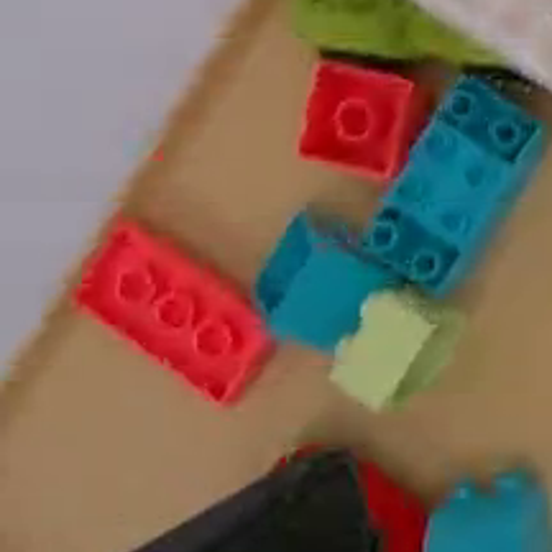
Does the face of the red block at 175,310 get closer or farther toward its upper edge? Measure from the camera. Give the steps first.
Normal (right, down, forward): x=-0.52, y=0.11, z=-0.84
Result: closer
